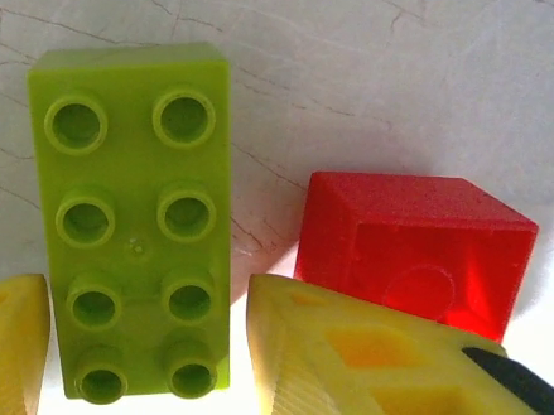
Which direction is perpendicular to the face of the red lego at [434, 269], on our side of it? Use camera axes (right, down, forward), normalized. x=0.25, y=0.43, z=-0.87
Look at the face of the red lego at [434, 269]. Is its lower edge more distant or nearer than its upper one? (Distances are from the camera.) More distant
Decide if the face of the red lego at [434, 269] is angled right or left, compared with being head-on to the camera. Right
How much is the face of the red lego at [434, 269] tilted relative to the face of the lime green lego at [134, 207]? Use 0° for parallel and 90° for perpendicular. 1°
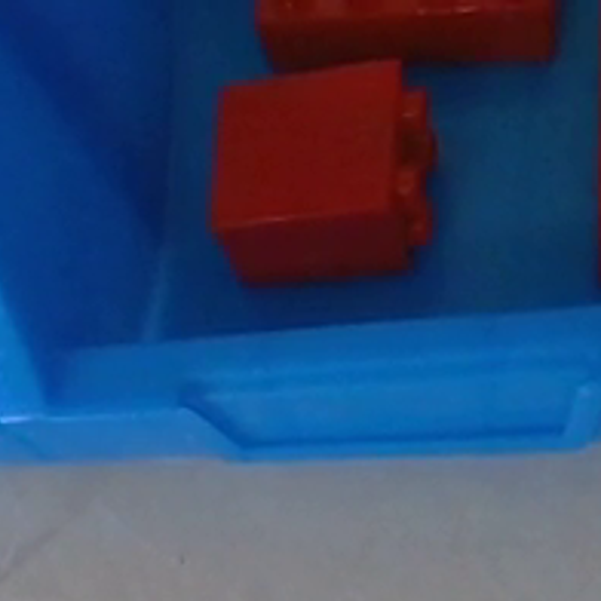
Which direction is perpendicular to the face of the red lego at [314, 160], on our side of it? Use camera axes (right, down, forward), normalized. x=-0.21, y=-0.38, z=-0.90
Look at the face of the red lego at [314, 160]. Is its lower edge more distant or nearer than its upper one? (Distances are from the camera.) Nearer
